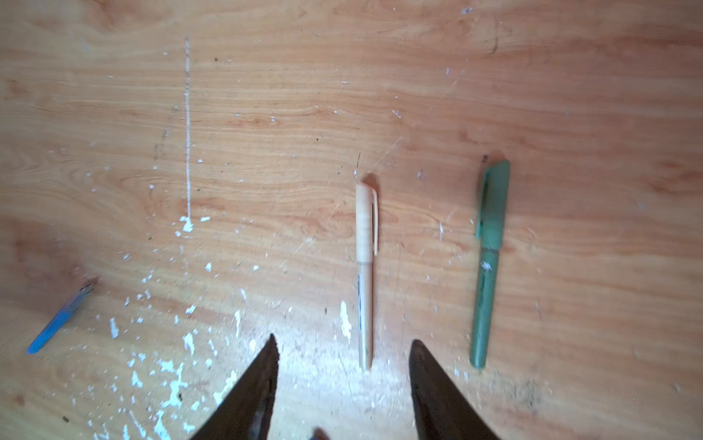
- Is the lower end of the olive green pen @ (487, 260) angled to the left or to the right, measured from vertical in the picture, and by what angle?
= 5° to the left
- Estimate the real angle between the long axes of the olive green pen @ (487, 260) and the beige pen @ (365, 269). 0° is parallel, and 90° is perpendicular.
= 4°
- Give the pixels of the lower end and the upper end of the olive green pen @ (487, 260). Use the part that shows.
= (477, 368) and (496, 160)
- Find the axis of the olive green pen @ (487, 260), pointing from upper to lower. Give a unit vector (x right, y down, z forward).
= x=-0.08, y=1.00, z=0.05
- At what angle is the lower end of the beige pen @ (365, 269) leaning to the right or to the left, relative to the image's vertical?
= 1° to the left
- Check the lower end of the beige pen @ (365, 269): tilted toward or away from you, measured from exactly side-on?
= Away from me
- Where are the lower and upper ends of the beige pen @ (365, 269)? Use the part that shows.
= (364, 369) and (366, 183)
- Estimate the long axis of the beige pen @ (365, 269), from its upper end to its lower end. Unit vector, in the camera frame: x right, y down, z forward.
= x=-0.01, y=1.00, z=0.08
